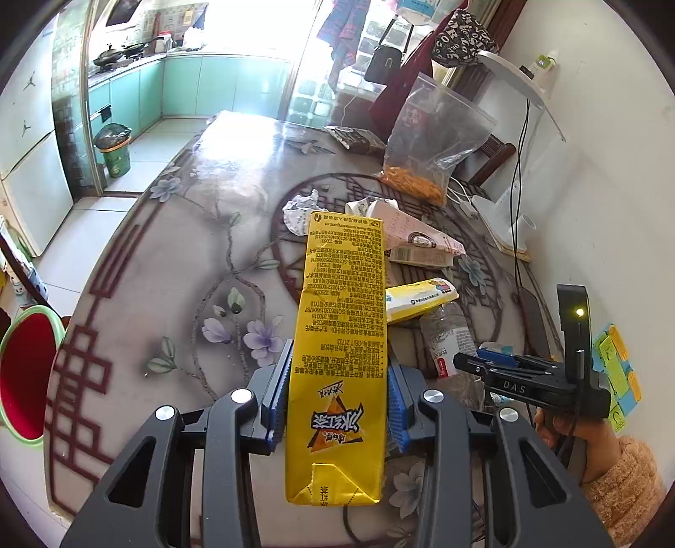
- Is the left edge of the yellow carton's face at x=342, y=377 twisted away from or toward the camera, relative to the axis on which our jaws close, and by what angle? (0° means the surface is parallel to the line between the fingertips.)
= toward the camera by 5°
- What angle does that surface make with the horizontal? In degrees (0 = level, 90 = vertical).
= 17°
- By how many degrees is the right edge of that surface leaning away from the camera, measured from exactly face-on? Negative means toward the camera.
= 7
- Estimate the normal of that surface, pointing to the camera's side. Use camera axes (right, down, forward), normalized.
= x=0.10, y=-0.45, z=-0.89
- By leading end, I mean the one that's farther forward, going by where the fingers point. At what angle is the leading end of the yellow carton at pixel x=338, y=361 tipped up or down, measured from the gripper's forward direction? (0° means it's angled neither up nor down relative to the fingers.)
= up by 50°
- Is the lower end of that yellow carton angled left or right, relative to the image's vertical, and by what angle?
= left by 2°
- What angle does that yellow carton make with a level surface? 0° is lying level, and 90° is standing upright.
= 12°
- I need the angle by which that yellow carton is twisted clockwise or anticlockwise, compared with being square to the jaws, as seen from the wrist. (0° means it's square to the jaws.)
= clockwise by 3°
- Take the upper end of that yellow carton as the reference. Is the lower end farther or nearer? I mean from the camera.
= nearer
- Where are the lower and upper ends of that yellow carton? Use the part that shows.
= x=333, y=506 and x=343, y=212
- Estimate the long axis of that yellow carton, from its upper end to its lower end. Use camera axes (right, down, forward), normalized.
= x=-0.03, y=0.89, z=-0.45
